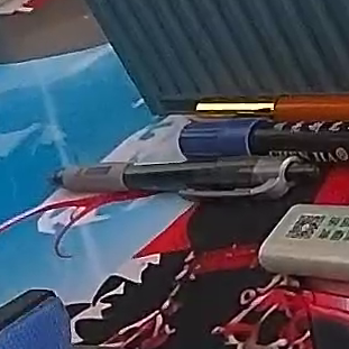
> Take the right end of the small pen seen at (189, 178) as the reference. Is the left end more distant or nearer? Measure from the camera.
More distant
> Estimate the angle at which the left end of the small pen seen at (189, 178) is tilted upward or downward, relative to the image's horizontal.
0°
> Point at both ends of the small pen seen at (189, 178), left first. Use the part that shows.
(56, 178) and (321, 178)
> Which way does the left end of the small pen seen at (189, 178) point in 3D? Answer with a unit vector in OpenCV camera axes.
x=-0.65, y=0.01, z=0.76
